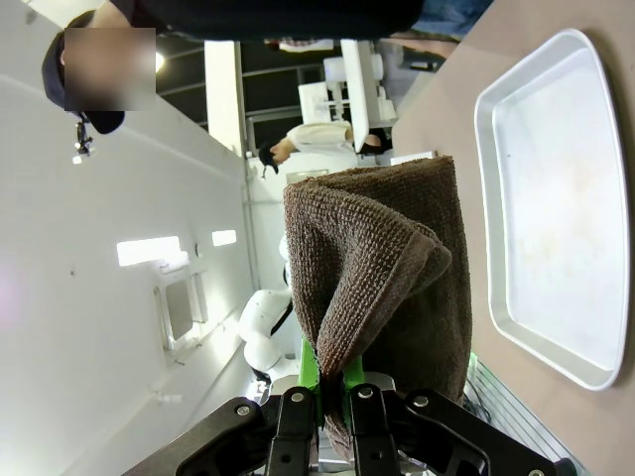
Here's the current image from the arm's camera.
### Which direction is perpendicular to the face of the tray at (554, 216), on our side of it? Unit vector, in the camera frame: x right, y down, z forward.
x=-0.99, y=0.11, z=0.02

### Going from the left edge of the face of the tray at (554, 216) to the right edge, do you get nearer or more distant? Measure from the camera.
nearer

